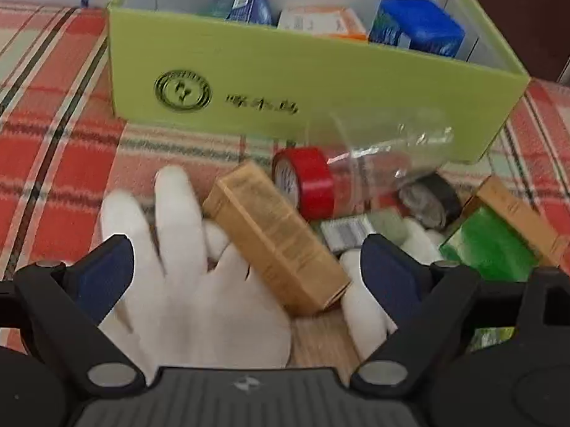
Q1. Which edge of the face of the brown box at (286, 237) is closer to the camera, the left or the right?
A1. left

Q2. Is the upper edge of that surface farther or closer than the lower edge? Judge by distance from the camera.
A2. farther

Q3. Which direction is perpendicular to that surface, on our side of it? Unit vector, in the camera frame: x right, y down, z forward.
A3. [0.32, -0.38, -0.87]

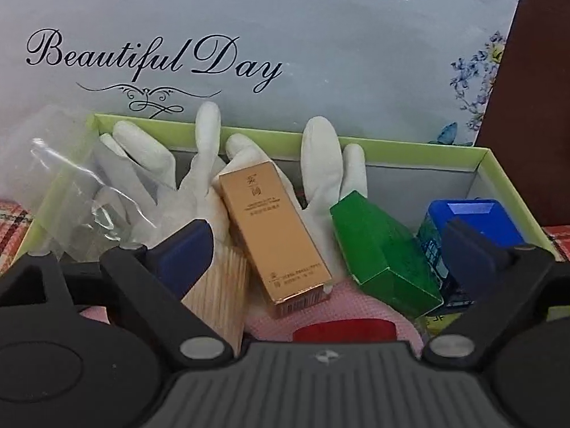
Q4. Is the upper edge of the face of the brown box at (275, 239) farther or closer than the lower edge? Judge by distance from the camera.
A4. farther

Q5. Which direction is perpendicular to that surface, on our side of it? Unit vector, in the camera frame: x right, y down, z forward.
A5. [0.00, -0.55, -0.83]

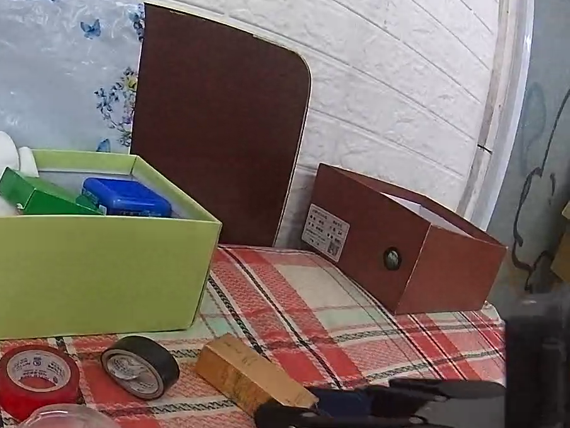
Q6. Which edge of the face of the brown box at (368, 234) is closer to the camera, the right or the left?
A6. right

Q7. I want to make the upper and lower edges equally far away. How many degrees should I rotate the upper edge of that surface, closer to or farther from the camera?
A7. turn it closer to the camera by 3 degrees

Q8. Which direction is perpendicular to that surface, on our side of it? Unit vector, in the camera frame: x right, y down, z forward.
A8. [-0.72, -0.05, -0.70]

